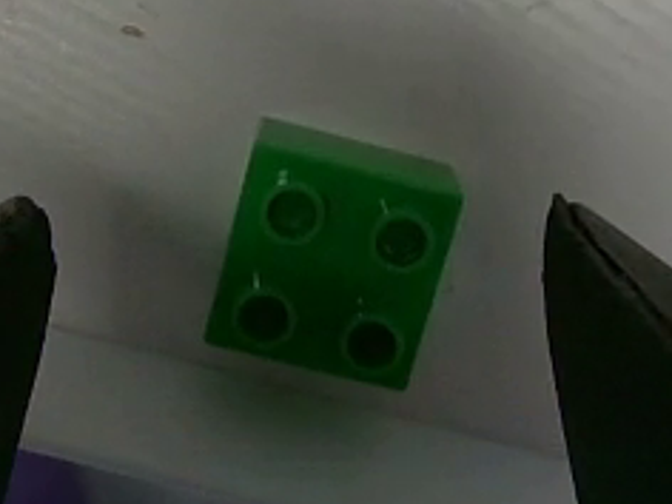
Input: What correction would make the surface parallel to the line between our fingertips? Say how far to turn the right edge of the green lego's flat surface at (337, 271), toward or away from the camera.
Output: 0°.
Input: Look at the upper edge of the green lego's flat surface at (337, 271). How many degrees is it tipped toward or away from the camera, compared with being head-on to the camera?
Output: Toward the camera by 18°.
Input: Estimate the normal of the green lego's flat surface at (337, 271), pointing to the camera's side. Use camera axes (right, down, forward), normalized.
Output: [-0.01, 0.30, -0.95]
